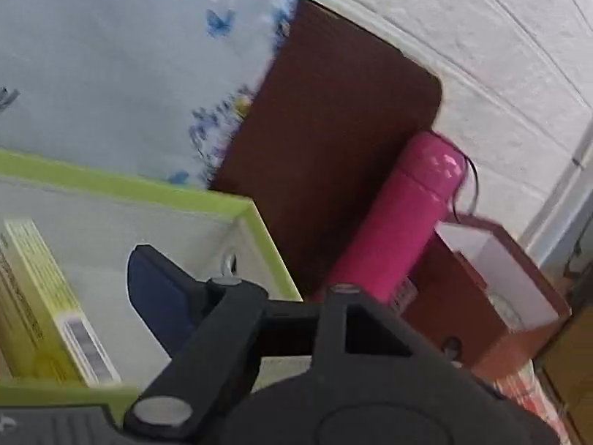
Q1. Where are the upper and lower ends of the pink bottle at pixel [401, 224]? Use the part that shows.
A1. [448, 140] and [347, 304]

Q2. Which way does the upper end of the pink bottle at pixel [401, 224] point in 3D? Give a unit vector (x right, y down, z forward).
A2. x=0.54, y=-0.82, z=-0.21

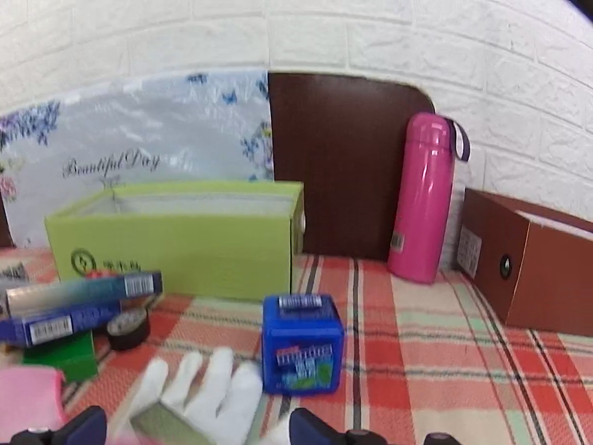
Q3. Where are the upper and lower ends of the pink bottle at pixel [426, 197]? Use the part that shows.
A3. [437, 115] and [408, 279]

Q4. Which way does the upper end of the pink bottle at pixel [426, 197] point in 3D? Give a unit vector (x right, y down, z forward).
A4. x=0.19, y=-0.98, z=-0.08

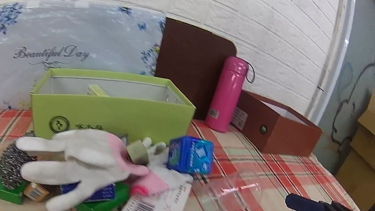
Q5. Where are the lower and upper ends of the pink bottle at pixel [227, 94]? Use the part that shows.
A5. [215, 130] and [238, 57]

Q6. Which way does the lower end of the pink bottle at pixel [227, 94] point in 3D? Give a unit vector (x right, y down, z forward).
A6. x=-0.30, y=0.95, z=0.07

